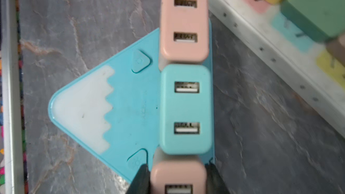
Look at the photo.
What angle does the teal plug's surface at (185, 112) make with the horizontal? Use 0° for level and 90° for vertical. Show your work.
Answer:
Normal (right, down, forward): (0.07, -0.10, -0.99)
Up: (-0.10, -0.07, -0.99)
Result: 10 degrees.
